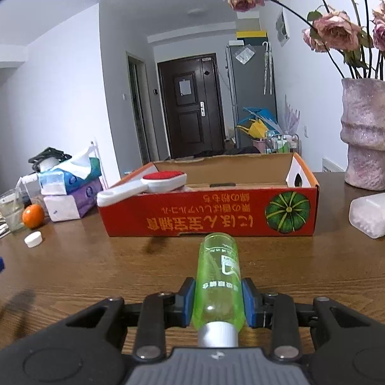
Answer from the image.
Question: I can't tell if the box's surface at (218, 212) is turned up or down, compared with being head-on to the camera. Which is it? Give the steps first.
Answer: Normal (right, down, forward): [-0.26, 0.40, -0.88]
Result: down

